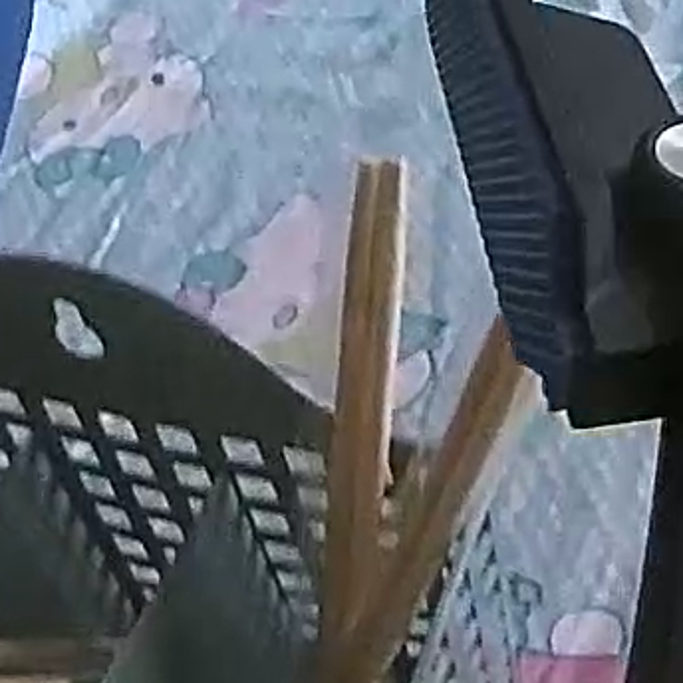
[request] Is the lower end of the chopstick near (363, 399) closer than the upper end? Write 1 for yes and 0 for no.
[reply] 0
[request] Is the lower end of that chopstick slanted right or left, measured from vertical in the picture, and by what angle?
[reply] left by 5 deg
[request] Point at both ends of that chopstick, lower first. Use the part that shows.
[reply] (341, 637) and (380, 157)
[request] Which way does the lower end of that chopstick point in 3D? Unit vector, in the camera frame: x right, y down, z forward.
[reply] x=-0.05, y=0.90, z=0.42
